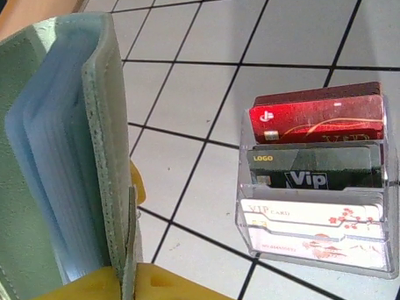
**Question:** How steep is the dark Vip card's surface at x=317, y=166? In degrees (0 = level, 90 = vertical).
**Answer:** 42°

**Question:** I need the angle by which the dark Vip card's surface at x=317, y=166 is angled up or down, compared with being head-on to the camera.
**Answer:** down by 21°

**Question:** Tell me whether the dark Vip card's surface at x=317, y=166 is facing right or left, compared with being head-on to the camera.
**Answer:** left

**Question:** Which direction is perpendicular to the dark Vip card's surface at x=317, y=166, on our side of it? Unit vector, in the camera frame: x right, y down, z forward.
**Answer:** x=-0.43, y=0.31, z=-0.84

